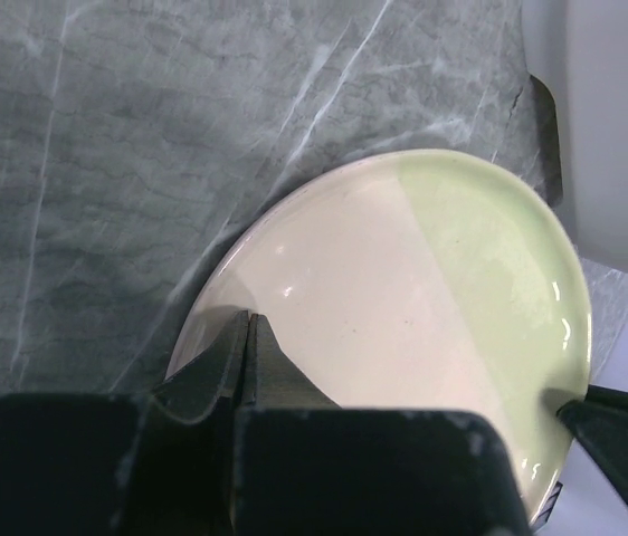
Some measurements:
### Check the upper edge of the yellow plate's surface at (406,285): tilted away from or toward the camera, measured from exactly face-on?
Toward

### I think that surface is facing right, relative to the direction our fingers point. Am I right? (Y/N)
Y

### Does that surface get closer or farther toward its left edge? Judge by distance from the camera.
Closer

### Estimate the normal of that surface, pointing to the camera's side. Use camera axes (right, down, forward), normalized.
x=0.46, y=0.23, z=-0.86

